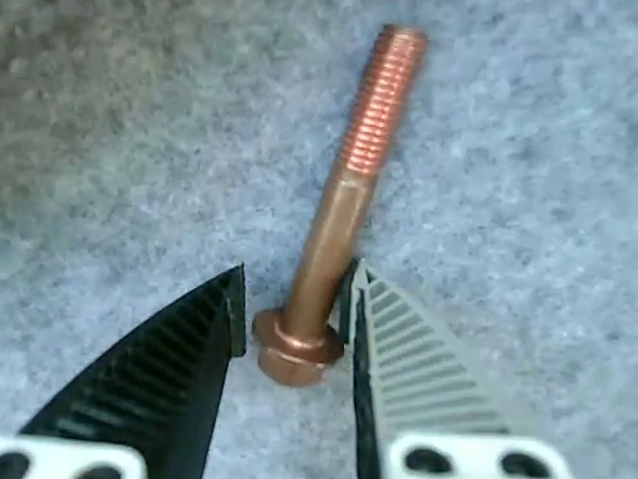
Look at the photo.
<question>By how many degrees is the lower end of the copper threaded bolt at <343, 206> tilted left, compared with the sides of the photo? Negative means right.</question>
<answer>20</answer>
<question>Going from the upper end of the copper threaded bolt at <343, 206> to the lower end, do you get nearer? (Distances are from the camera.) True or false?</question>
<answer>false</answer>
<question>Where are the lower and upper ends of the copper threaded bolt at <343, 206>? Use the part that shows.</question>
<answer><279, 383> and <407, 27></answer>
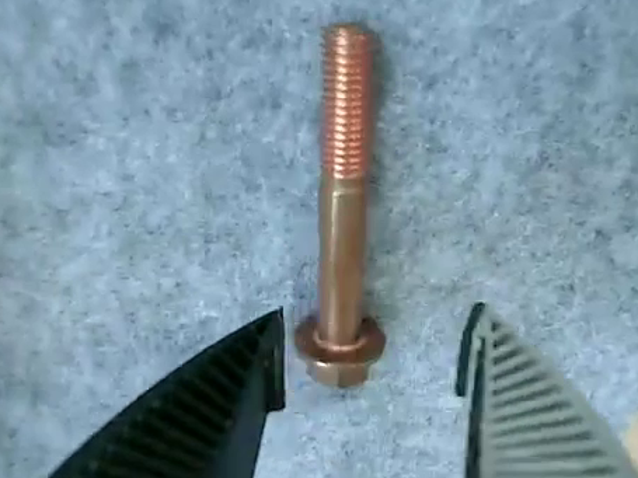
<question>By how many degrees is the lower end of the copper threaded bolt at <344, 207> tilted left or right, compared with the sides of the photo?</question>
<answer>left by 2°</answer>
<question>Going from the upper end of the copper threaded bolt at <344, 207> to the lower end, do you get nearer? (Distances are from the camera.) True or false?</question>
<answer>false</answer>
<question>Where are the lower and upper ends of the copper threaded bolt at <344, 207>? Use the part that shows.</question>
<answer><337, 386> and <351, 24></answer>
